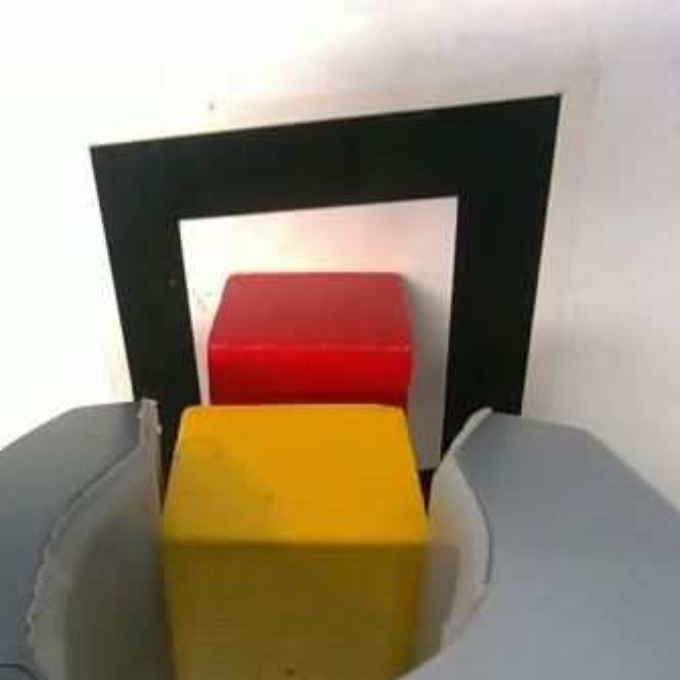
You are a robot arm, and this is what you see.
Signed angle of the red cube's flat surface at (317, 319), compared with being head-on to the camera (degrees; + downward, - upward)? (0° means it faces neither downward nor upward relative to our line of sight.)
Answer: -66
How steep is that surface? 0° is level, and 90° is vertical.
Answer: 90 degrees
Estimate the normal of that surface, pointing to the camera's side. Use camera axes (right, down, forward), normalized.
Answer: [0.03, -0.90, -0.43]
